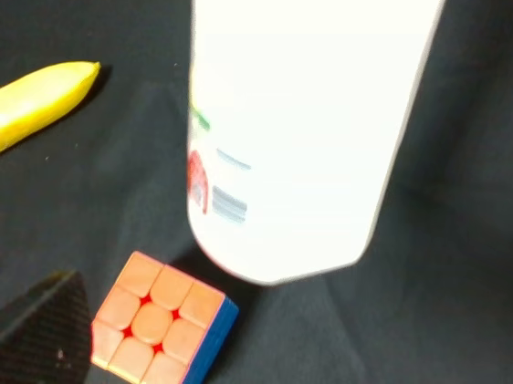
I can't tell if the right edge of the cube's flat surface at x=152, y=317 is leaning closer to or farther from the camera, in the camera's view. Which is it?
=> closer to the camera
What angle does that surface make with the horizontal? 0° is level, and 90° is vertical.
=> 1°
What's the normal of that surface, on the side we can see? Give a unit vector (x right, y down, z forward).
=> x=-0.12, y=-0.34, z=-0.93
